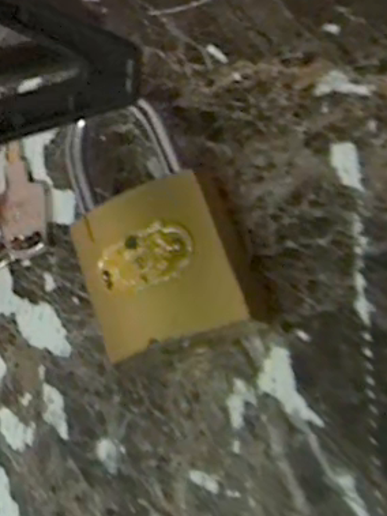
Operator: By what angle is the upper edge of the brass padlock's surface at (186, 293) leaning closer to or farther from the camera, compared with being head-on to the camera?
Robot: Farther from the camera by 4°
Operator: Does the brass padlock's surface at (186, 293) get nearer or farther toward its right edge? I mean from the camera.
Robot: Nearer
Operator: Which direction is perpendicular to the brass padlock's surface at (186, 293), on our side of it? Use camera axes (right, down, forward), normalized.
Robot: x=-0.47, y=-0.09, z=-0.88
